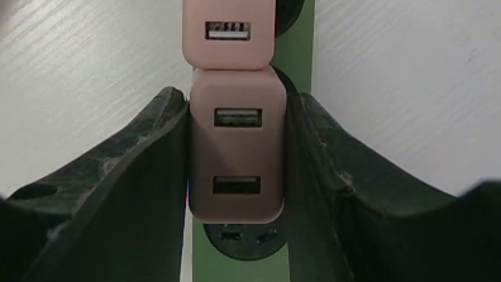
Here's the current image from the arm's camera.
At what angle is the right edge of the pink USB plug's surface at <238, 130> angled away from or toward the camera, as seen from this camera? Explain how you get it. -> Normal (right, down, forward): (0.04, 0.30, -0.95)
Result: 1° away from the camera
